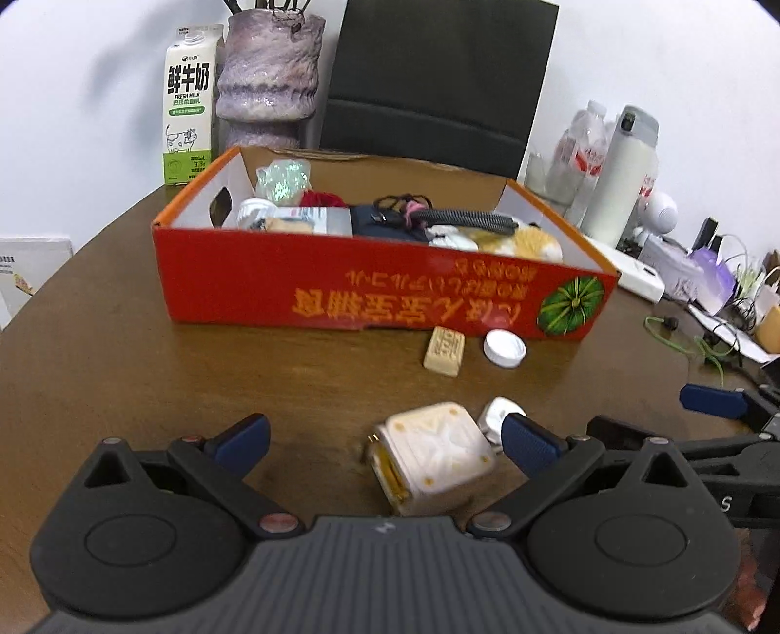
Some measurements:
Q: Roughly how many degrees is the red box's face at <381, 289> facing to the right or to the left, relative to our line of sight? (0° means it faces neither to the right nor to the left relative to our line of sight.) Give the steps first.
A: Normal (right, down, forward): [0.14, 0.66, -0.74]
Result: 9 degrees right
